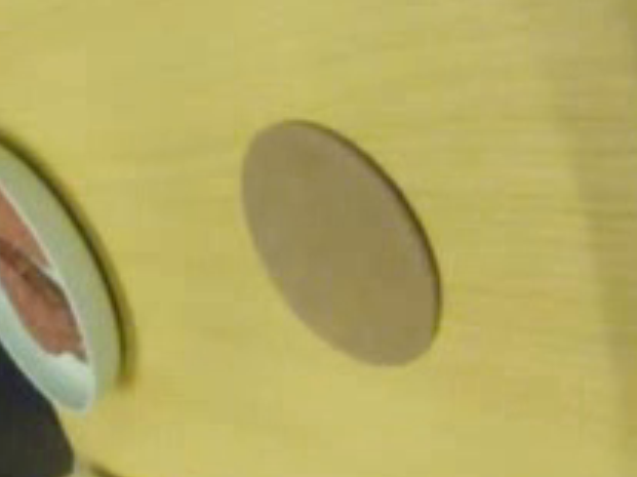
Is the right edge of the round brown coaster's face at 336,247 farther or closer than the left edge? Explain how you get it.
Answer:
Normal (right, down, forward): [-0.78, 0.36, -0.52]
Result: Closer.
